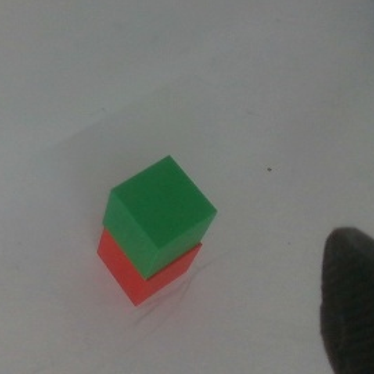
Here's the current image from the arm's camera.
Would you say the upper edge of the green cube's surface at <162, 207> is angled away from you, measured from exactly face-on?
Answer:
Yes.
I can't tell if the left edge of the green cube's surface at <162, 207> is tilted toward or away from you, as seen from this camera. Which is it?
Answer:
Toward.
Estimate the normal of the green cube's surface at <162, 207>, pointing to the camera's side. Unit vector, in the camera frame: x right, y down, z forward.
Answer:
x=0.20, y=-0.43, z=-0.88
